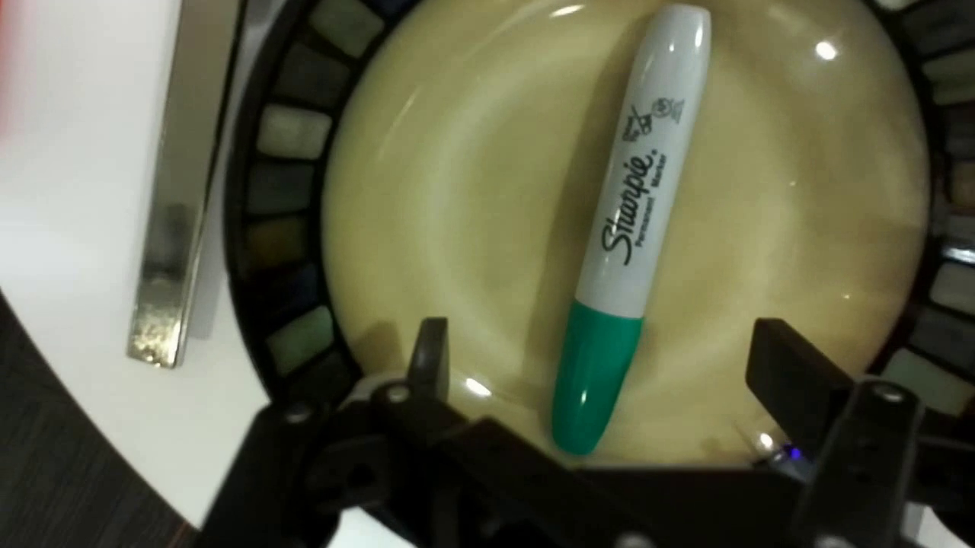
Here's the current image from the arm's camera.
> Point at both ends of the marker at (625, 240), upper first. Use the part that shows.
(688, 5) and (569, 453)
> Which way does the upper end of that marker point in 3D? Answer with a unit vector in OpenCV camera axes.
[0.19, -0.95, -0.24]
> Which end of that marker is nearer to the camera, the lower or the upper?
Upper.
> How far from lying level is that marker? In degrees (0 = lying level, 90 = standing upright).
3 degrees.
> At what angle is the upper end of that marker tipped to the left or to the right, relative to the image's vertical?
15 degrees right.
